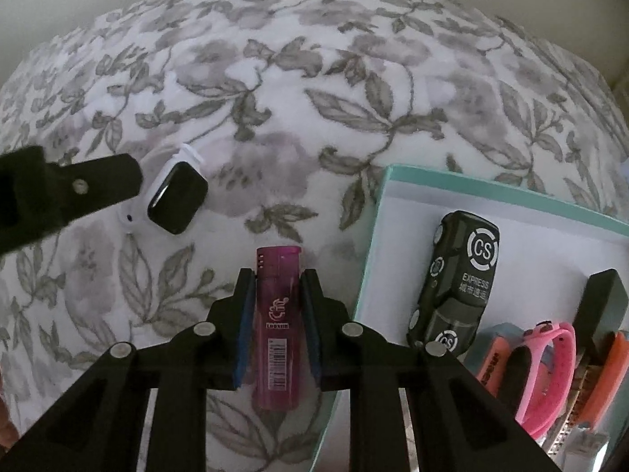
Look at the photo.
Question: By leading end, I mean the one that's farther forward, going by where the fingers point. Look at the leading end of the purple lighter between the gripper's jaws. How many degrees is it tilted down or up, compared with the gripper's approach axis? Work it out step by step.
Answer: Ends: upper (279, 245); lower (276, 411)
Axis, lower to upper (right, down, forward): [-0.01, -0.99, 0.13]
Fingers: [-0.14, -0.36, 0.92]
Result: Up by 61°

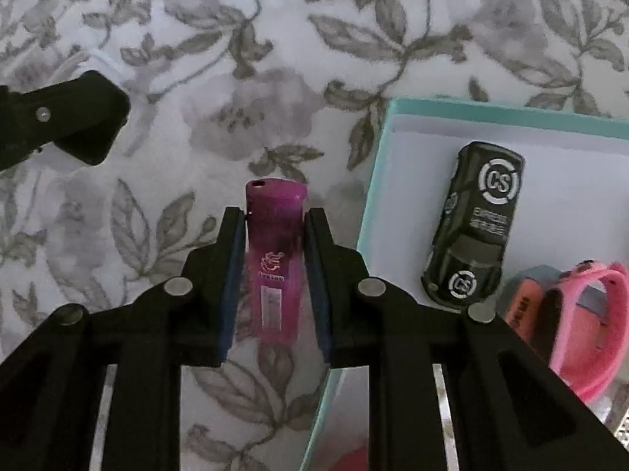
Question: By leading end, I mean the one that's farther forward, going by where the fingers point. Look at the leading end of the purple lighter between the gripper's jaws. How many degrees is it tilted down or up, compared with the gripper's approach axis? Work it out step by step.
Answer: Ends: upper (274, 178); lower (276, 344)
Axis, lower to upper (right, down, forward): [0.00, -0.97, -0.26]
Fingers: [-0.11, -0.54, 0.84]
Result: Up by 73°

